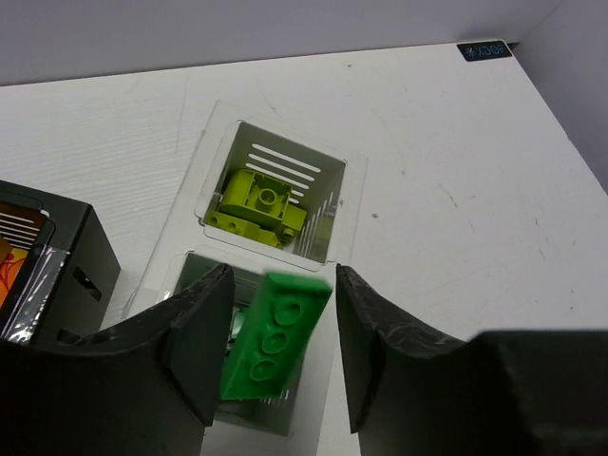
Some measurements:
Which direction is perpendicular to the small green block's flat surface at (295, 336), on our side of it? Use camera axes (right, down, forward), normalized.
(0.30, 0.41, -0.86)
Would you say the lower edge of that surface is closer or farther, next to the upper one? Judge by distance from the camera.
farther
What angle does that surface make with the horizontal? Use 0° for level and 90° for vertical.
45°
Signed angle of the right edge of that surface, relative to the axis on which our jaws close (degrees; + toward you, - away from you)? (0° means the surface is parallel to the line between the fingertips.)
-17
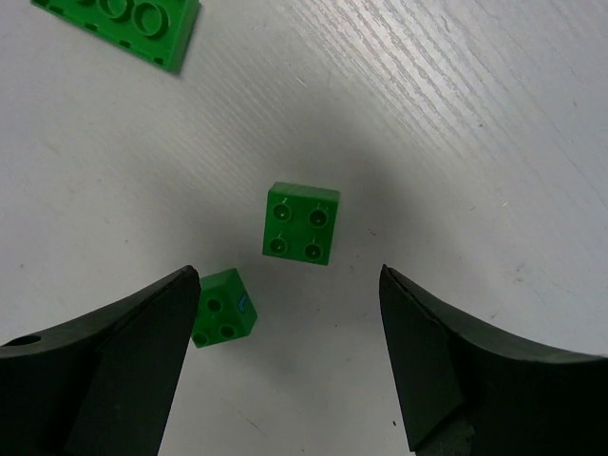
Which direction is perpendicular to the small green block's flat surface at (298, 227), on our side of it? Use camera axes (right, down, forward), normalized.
(-0.15, 0.30, -0.94)
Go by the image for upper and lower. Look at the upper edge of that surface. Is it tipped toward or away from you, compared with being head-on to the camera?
toward
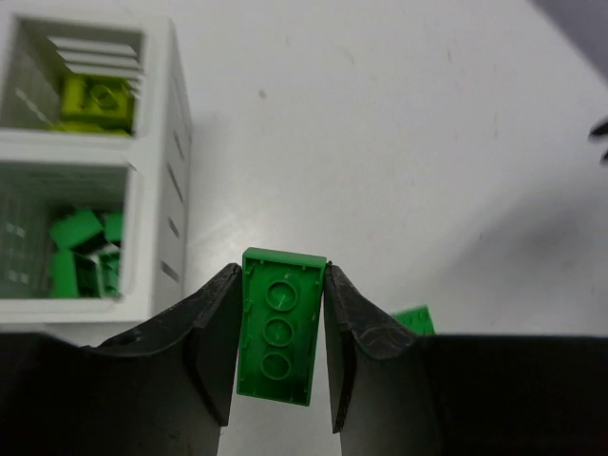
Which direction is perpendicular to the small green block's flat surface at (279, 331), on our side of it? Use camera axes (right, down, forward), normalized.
(-0.06, 0.19, -0.98)
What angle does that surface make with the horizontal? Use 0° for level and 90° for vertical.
29°
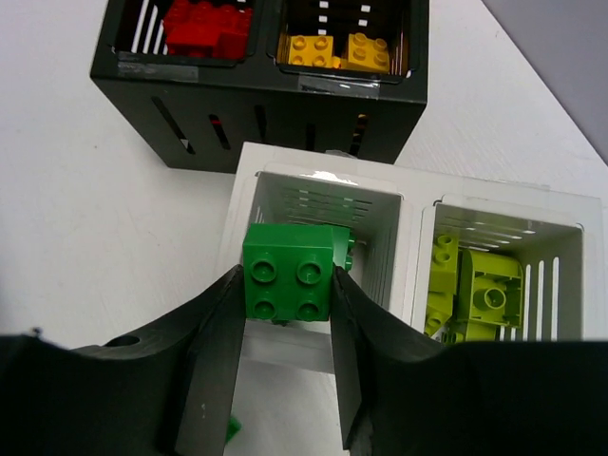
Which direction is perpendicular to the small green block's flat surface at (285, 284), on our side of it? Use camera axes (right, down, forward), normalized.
(-0.03, 0.32, -0.95)
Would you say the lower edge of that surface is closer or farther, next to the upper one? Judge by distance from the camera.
farther
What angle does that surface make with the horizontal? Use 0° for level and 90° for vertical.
33°
